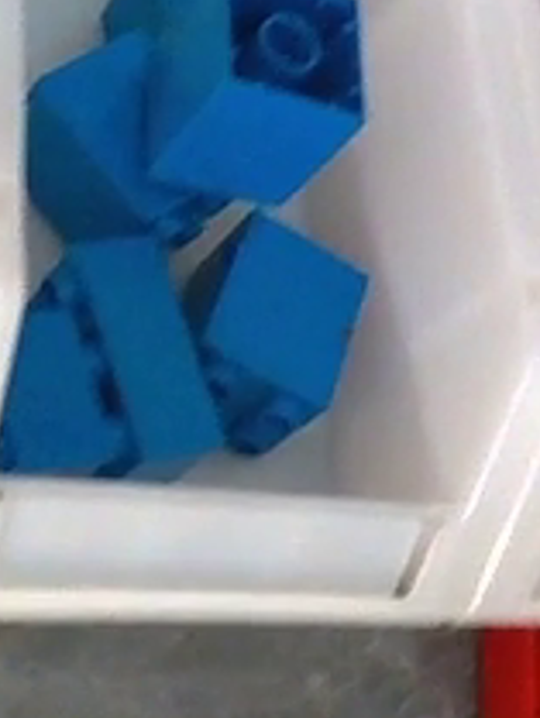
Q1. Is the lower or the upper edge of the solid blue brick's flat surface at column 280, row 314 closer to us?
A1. Lower.

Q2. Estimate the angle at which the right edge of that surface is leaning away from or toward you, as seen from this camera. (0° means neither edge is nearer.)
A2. Away by 29 degrees.

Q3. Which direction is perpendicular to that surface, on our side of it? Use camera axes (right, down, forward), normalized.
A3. [0.44, -0.39, -0.81]

